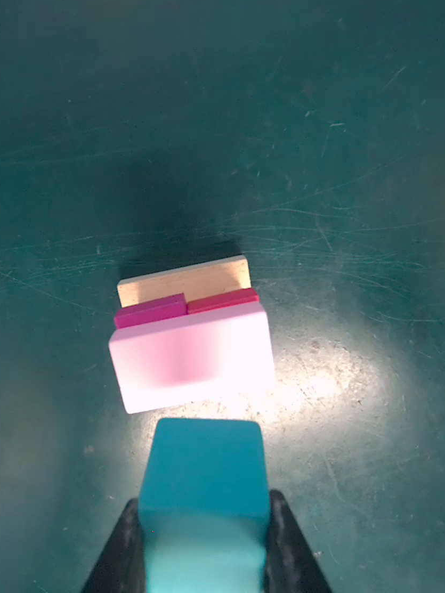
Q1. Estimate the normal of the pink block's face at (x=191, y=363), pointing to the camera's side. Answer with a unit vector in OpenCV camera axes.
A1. [0.07, 0.18, -0.98]

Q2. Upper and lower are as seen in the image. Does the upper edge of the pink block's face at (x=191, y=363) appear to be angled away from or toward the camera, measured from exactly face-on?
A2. Toward.

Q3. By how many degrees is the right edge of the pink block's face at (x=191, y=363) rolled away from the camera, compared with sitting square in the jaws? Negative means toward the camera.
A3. -1

